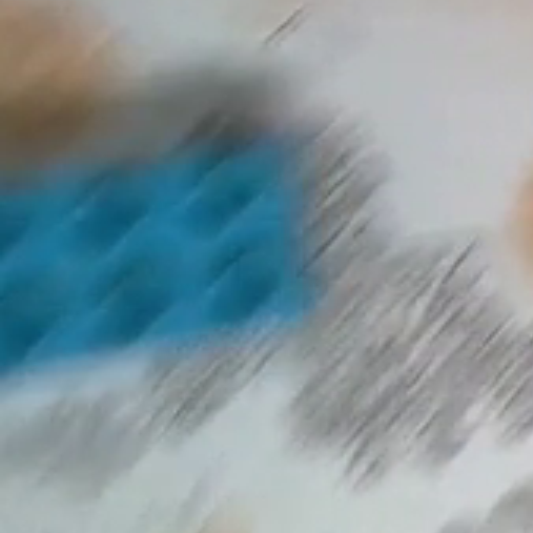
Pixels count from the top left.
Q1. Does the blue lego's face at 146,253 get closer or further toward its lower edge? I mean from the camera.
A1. Further

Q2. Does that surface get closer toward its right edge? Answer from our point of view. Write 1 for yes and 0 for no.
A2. 1

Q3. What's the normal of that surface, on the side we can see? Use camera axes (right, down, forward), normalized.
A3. [-0.14, 0.17, -0.98]

